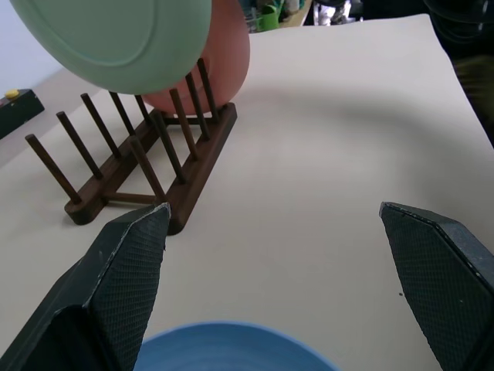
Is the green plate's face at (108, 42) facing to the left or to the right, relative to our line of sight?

to the left

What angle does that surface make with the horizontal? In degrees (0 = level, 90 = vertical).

87 degrees

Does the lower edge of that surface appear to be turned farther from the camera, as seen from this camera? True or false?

true

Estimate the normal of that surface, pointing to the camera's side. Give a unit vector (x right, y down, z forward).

[-0.30, 0.70, -0.65]

